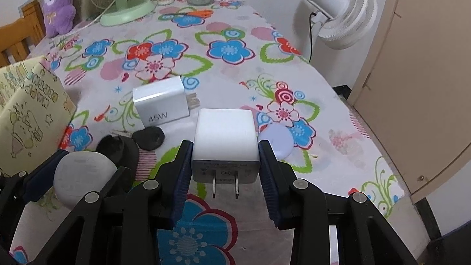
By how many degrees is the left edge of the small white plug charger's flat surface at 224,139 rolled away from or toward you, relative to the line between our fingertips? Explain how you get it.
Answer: Normal (right, down, forward): x=0.05, y=-0.66, z=-0.75
Line between the fingertips: x=1.00, y=0.00, z=0.05
Result: 1° toward me
